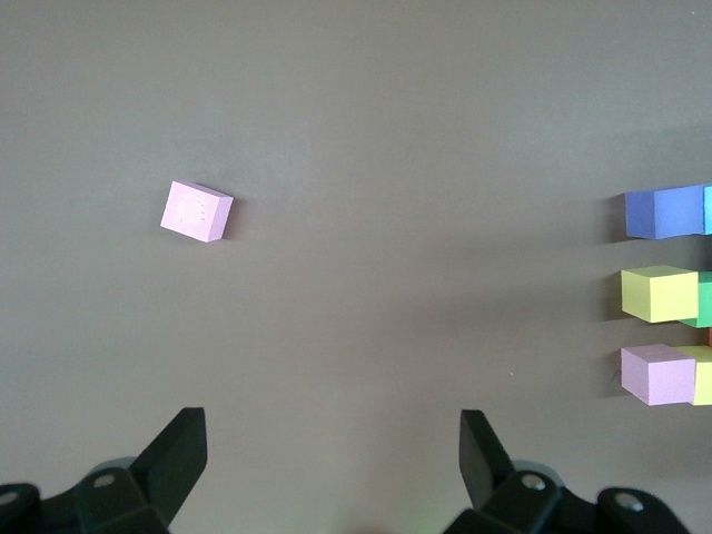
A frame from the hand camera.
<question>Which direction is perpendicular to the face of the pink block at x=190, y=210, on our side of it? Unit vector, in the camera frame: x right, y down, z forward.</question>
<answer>(-0.03, 0.14, -0.99)</answer>
